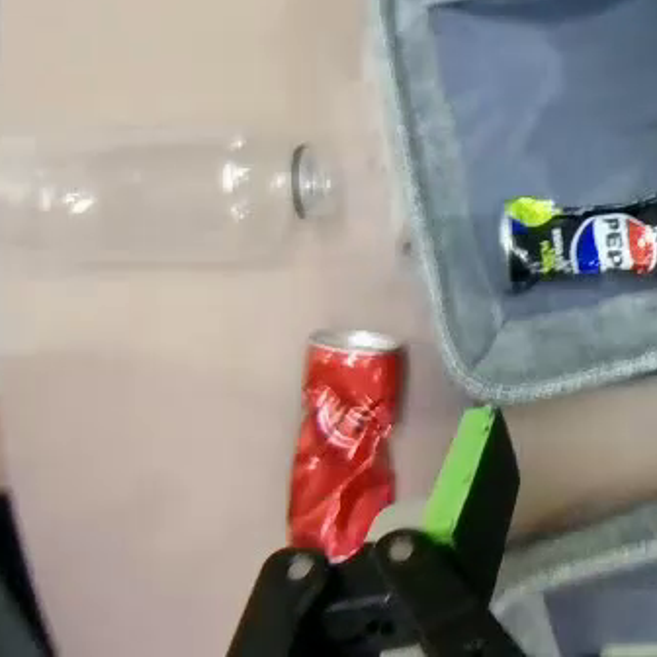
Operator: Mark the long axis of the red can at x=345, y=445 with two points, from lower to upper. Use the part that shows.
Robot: x=332, y=560 and x=362, y=331
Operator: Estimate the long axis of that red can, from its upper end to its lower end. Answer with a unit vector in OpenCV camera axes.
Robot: (-0.18, 0.98, 0.02)
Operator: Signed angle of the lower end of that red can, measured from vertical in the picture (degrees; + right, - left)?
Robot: -8
